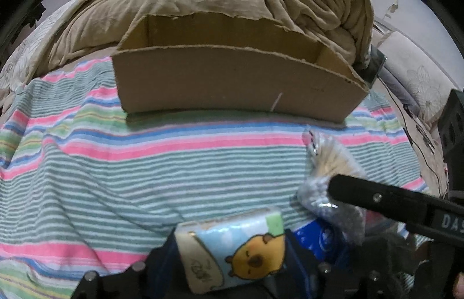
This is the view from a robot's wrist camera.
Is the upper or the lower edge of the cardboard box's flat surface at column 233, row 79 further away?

The lower edge

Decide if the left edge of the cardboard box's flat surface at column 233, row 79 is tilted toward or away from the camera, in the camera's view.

Toward

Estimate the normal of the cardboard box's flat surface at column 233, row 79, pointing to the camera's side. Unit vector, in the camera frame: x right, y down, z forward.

[0.14, 0.88, -0.46]

